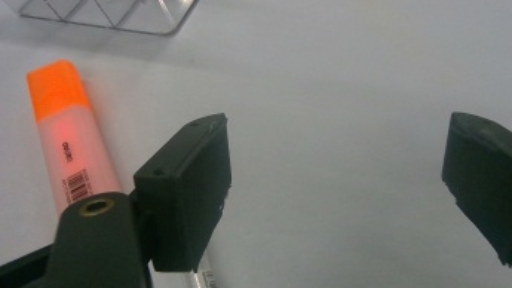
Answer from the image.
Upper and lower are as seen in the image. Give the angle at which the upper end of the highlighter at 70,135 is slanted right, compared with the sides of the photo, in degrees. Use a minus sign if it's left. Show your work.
Ends: upper 46,62; lower 93,203
Result: -18
